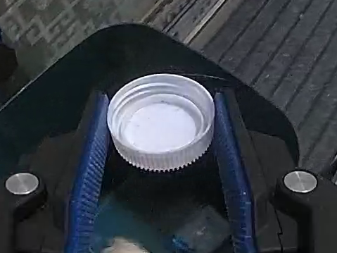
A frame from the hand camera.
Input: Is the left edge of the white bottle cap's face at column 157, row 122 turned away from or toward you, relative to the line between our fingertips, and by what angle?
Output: 4 deg away
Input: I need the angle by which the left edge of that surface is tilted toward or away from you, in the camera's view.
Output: 5 deg away
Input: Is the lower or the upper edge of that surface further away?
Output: upper
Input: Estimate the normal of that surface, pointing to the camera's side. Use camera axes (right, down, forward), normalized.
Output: x=-0.05, y=-0.42, z=-0.90
